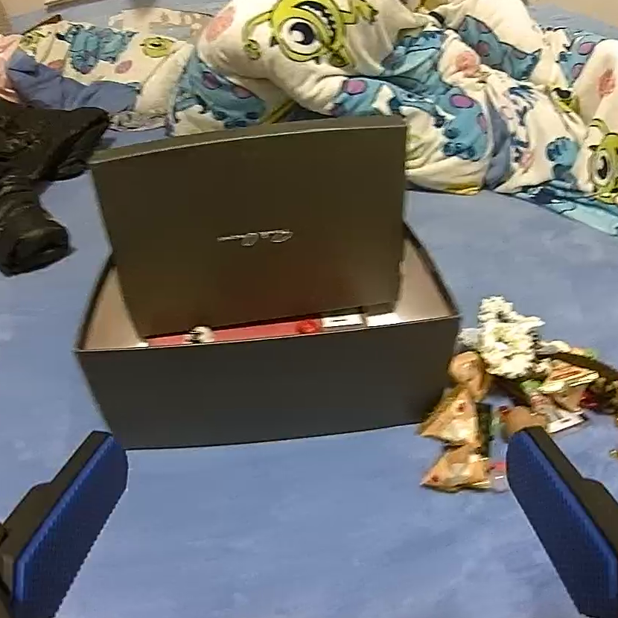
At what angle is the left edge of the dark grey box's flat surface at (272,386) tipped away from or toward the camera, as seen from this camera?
5 degrees toward
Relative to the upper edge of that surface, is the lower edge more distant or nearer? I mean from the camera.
more distant
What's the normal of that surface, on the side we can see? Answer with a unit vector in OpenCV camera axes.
(0.12, 0.58, -0.80)
